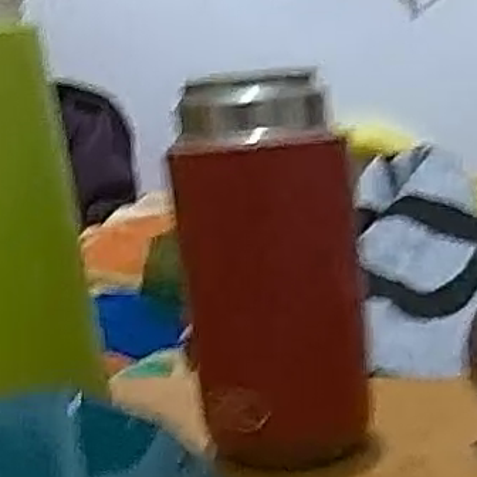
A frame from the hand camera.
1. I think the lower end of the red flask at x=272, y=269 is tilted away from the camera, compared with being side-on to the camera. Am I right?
yes
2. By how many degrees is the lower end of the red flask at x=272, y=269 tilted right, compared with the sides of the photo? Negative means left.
6
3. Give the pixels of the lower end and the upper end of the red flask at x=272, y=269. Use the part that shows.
x=291, y=467 and x=247, y=74
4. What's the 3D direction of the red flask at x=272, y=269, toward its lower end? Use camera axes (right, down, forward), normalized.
(0.11, 0.99, 0.11)
